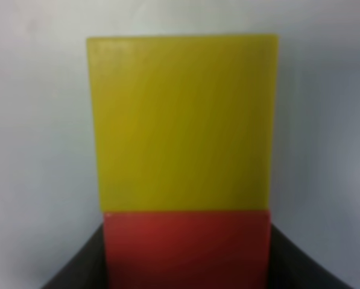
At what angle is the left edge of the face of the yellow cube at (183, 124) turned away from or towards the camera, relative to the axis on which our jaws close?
Away by 2°.

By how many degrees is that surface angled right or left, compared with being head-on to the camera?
Right by 2°.

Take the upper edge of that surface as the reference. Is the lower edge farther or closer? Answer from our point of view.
Farther.

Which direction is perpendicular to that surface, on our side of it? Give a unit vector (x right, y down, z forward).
[0.02, 0.27, -0.96]

